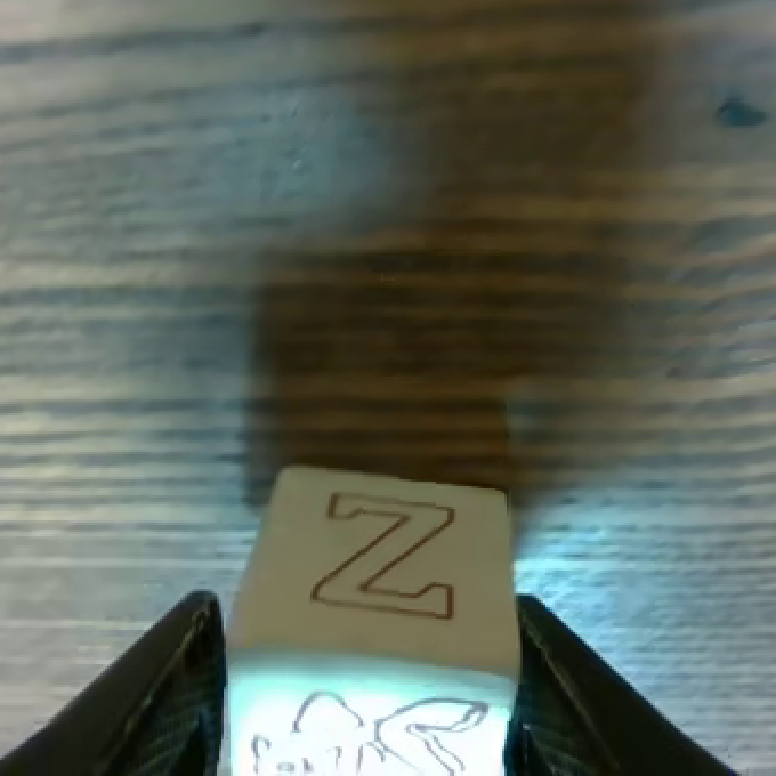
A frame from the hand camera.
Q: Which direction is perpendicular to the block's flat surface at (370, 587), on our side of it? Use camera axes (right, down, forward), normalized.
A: x=0.12, y=-0.85, z=-0.51
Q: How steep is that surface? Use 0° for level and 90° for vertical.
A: 88°
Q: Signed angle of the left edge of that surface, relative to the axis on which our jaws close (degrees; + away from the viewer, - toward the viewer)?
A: -5
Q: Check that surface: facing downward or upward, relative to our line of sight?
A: up
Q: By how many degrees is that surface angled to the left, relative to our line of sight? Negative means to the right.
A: -9
